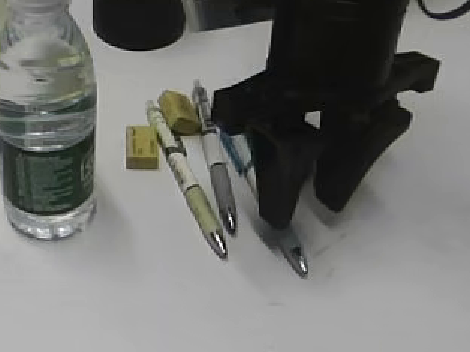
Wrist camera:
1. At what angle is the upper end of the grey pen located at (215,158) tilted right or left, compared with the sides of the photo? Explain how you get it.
Ends: upper (197,81); lower (233,234)
Result: 13 deg left
